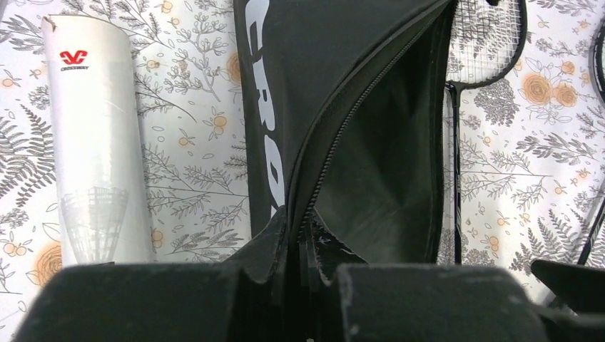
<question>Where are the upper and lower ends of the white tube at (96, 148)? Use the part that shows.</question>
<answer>(85, 16) and (107, 270)</answer>
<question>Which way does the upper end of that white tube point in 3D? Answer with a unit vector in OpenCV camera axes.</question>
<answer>[-0.15, -0.98, 0.11]</answer>
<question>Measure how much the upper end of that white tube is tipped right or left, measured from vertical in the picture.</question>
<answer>5 degrees left</answer>
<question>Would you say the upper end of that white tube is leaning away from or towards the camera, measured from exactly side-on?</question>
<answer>away</answer>
